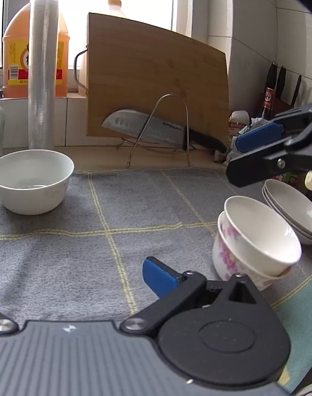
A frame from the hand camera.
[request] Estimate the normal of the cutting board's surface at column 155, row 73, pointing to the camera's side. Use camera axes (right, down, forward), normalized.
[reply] [0.50, 0.27, -0.83]
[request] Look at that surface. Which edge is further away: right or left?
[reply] The right edge
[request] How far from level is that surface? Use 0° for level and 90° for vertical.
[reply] 71°
